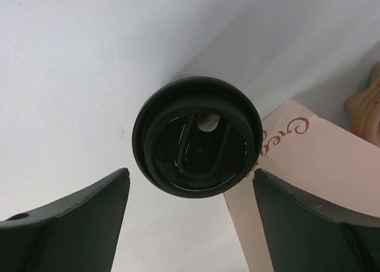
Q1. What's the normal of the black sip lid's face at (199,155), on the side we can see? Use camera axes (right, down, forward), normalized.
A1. x=0.05, y=0.39, z=-0.92

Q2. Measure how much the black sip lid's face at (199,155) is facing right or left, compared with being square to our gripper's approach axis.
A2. 4° right

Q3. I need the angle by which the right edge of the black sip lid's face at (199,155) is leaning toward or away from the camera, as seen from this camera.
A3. 6° away

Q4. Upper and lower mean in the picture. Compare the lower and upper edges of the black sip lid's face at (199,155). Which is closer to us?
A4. upper

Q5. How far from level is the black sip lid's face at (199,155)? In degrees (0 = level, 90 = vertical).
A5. 2°

